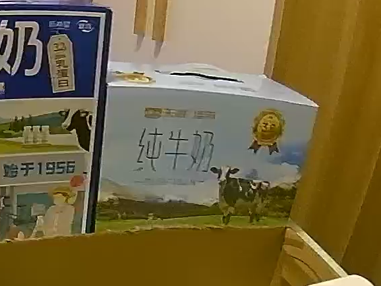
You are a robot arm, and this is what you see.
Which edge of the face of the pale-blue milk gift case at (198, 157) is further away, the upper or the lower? lower
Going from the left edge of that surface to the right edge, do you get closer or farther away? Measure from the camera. farther away
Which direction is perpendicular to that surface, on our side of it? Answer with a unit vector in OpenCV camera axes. (0.43, 0.34, -0.84)
